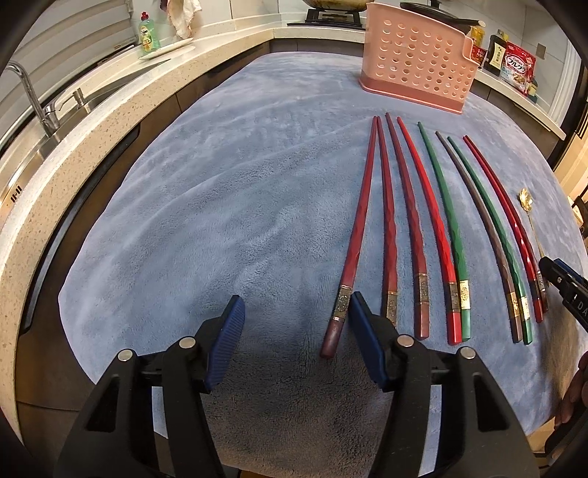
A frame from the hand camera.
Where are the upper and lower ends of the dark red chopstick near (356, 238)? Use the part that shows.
(374, 116) and (325, 358)
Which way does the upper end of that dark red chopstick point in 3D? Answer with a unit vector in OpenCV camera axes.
[0.31, -0.82, 0.48]
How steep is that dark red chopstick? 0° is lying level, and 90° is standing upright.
0 degrees
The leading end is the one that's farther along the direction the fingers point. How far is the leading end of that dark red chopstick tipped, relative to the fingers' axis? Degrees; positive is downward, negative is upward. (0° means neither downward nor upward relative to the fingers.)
-44
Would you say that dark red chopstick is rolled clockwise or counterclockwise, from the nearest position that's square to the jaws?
Clockwise
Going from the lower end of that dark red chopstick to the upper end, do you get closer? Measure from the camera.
No
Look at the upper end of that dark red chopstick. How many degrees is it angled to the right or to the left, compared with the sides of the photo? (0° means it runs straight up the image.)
To the right by 11 degrees
